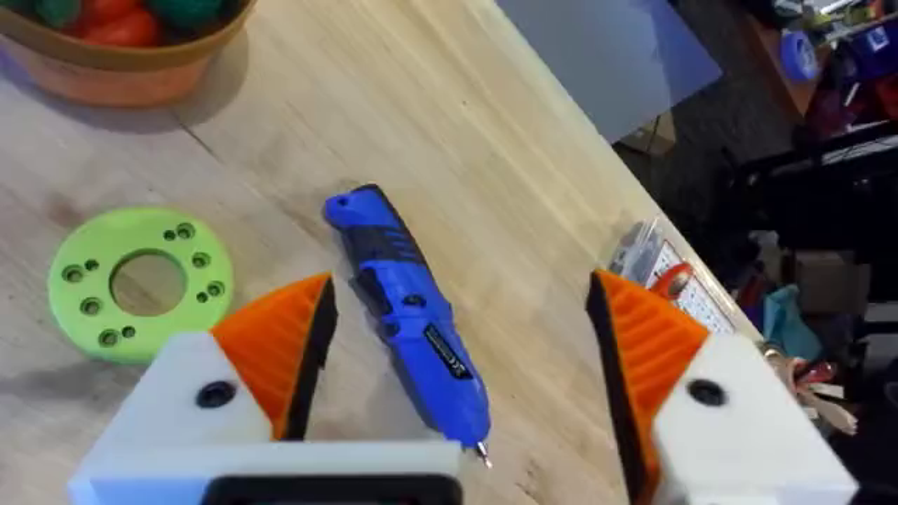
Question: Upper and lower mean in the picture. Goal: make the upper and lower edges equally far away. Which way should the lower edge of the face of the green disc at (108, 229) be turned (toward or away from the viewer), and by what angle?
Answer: turn it away from the viewer by 12 degrees

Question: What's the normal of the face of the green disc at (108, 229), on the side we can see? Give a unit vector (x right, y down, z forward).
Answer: x=0.54, y=-0.18, z=-0.82

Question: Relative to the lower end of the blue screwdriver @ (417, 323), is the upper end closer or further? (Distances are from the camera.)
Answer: closer

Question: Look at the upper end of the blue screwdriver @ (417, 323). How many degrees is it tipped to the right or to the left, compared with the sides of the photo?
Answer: left by 25 degrees

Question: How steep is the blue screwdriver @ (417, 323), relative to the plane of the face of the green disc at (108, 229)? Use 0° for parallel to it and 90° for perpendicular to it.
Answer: 0 degrees

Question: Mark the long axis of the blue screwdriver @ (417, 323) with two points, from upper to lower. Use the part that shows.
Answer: (354, 187) and (485, 468)

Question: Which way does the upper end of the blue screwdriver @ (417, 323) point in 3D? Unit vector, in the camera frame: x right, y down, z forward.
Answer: x=-0.41, y=-0.91, z=-0.08

